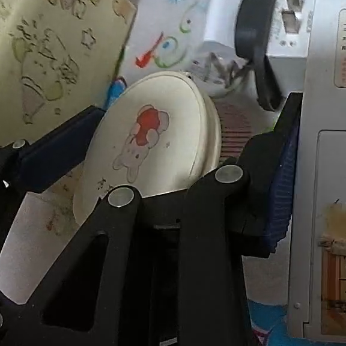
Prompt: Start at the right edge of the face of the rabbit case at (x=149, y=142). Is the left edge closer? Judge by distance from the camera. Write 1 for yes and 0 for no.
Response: 0

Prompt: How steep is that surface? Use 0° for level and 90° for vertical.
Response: 11°

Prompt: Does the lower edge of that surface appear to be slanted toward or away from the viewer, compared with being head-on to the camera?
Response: Toward the viewer

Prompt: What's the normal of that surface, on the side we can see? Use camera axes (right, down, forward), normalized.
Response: (-0.66, -0.32, -0.68)

